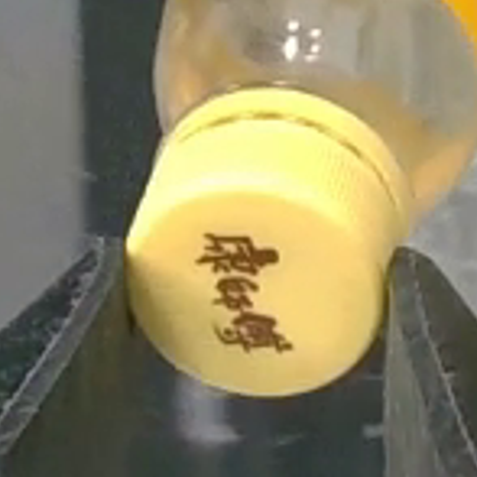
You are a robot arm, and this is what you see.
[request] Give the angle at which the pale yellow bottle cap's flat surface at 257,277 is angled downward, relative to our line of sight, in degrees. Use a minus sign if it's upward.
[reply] 32
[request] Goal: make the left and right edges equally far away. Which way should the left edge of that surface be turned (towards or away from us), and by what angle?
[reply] Turn it towards us by 13°
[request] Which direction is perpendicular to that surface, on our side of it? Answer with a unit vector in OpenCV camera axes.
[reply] [-0.20, 0.50, -0.84]
